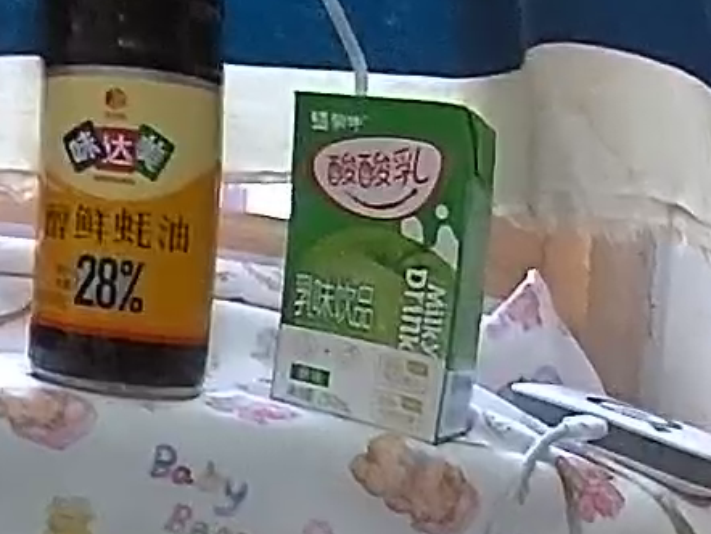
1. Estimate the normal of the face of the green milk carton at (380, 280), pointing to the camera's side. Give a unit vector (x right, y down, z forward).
x=-0.37, y=-0.08, z=-0.93
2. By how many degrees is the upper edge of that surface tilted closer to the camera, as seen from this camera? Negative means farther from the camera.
-5
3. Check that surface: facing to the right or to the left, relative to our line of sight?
Left
